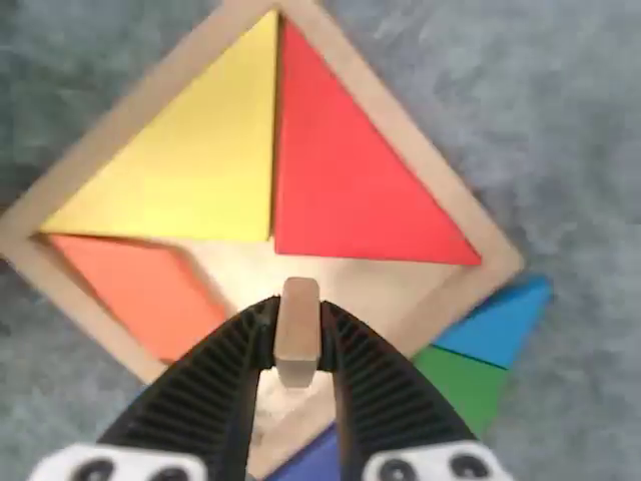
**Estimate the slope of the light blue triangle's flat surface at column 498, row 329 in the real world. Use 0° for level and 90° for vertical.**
2°.

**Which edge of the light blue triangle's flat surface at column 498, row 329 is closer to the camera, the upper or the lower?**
Upper.

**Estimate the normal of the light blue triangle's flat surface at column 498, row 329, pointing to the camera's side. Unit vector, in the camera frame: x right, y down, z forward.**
[0.06, 0.26, -0.96]

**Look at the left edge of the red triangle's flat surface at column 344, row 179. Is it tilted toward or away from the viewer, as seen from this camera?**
Toward.

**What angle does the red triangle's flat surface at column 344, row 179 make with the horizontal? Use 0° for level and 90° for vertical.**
1°.

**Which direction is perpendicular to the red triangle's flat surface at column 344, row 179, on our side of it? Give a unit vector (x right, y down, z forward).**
[0.11, 0.22, -0.97]

